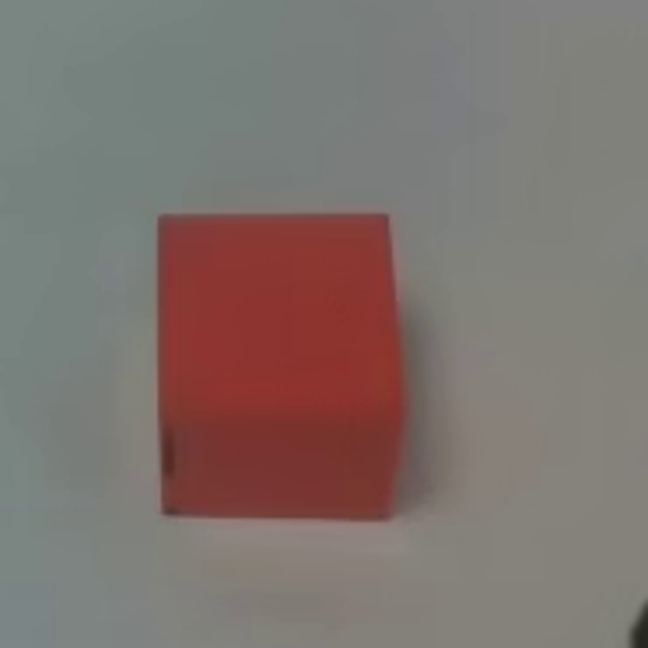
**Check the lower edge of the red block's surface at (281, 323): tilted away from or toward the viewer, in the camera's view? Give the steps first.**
Normal (right, down, forward): [0.04, -0.56, -0.83]
Result: Toward the viewer

